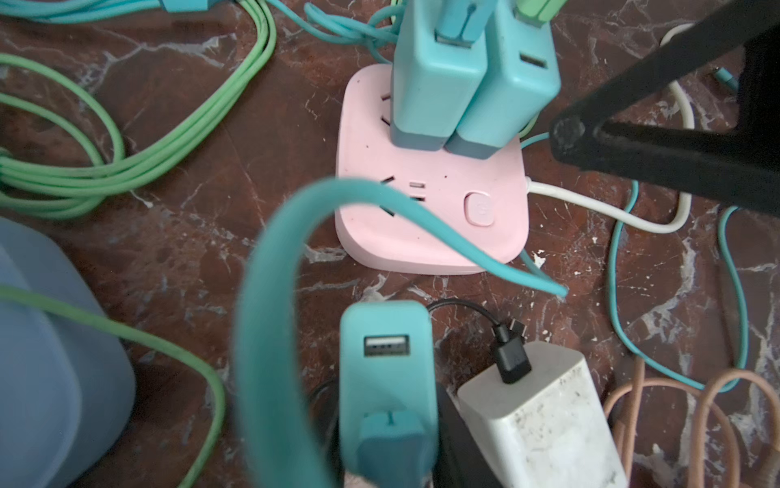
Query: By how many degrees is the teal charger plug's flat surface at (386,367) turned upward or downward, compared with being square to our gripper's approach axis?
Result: 41° up.
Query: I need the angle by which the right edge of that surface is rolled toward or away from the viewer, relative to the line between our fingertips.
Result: 1° away.
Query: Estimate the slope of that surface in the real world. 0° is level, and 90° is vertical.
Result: 13°.
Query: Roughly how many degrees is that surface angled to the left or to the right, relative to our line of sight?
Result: 1° right.
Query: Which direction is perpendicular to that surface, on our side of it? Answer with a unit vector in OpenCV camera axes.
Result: x=0.03, y=-0.25, z=-0.97
